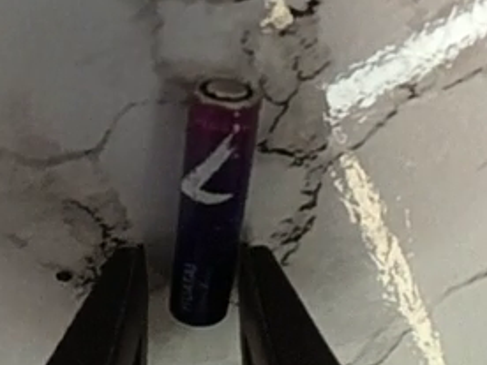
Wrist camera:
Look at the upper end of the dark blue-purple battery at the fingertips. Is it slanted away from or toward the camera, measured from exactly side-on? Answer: toward
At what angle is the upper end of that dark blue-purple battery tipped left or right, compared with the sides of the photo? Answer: 7 deg right
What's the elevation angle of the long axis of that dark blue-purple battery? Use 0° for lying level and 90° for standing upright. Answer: 1 deg
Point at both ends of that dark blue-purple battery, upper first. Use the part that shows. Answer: (227, 79) and (197, 326)
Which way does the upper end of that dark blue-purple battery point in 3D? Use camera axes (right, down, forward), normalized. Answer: (0.11, -0.85, -0.51)
